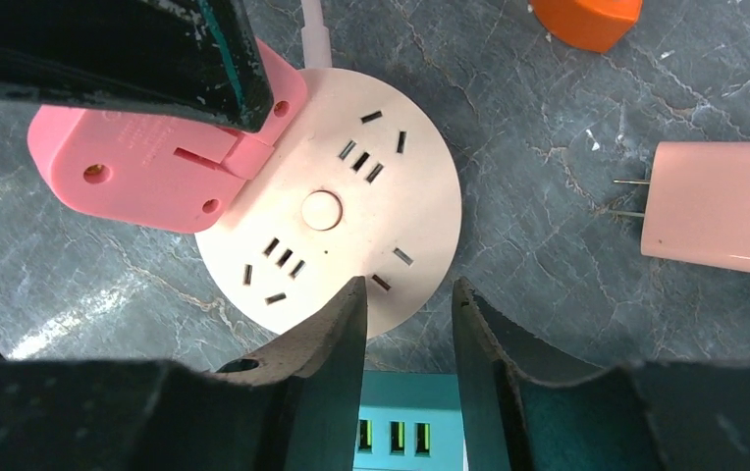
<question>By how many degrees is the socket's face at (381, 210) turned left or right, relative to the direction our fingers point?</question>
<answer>5° left</answer>
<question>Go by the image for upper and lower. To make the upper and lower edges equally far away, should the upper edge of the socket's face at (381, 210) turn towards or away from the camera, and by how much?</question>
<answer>turn it 3° away from the camera</answer>
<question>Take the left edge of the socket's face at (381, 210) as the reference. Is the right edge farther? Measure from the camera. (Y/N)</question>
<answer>N</answer>
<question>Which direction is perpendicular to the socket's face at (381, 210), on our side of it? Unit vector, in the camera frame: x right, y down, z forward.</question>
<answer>[-0.16, 0.11, -0.98]</answer>
